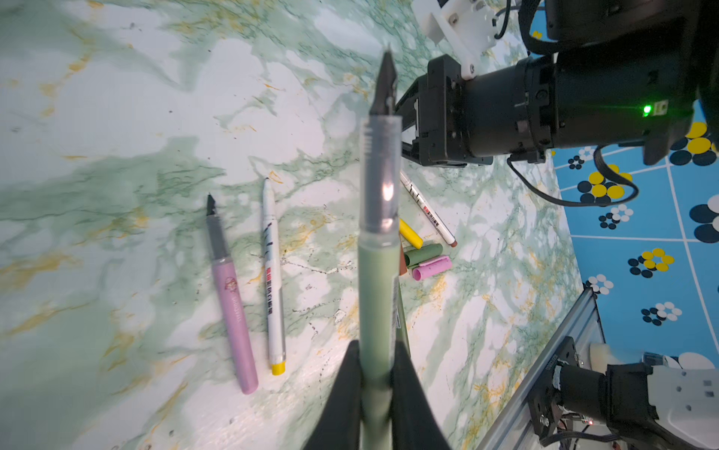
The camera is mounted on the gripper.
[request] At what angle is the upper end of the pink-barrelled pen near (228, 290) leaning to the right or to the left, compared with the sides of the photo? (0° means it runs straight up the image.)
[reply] left by 13 deg
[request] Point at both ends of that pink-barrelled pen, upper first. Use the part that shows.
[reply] (207, 195) and (251, 393)
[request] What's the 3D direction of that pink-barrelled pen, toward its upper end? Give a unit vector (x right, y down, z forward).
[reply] x=-0.25, y=-0.97, z=-0.01
